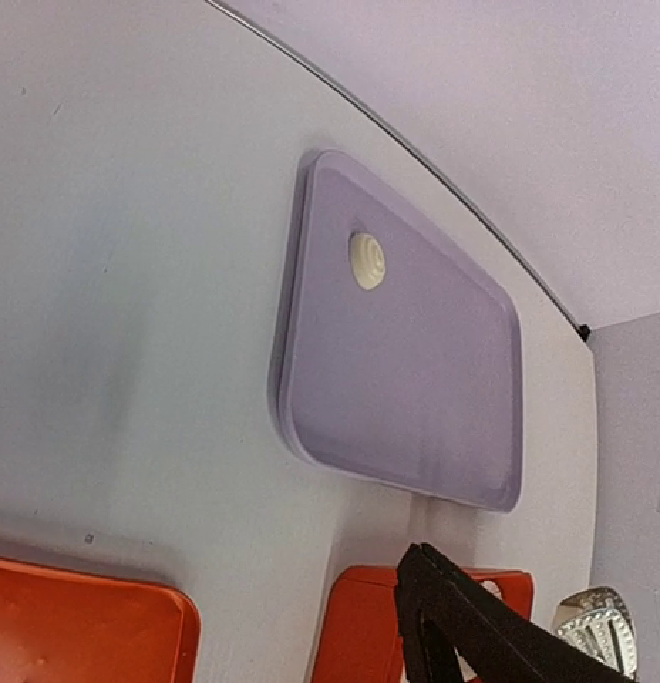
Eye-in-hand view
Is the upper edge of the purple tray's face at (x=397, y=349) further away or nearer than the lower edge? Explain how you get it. Normal (right, down, forward): (0.71, -0.21, -0.67)
Result: further away
